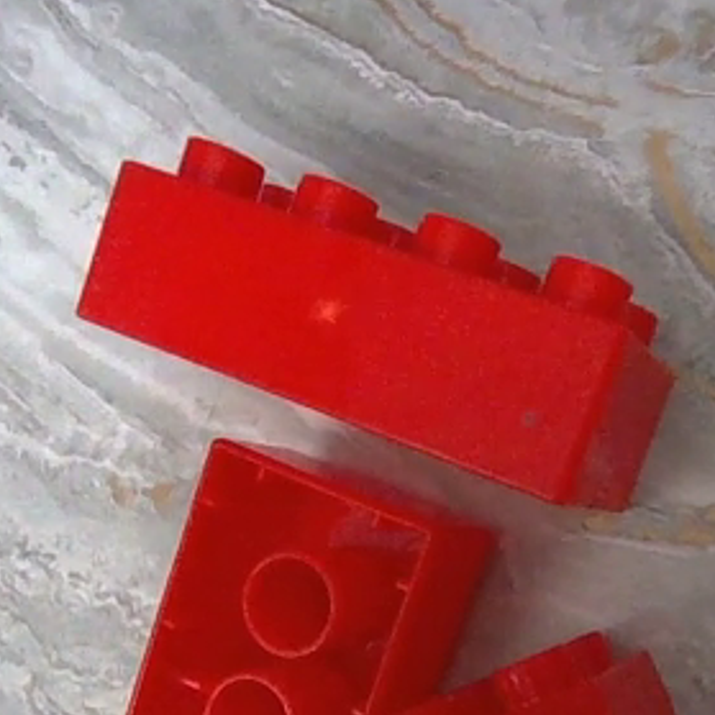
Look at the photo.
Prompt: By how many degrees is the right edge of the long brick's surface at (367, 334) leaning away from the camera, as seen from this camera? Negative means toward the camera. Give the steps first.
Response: Normal (right, down, forward): (-0.45, -0.14, -0.88)
Result: -27

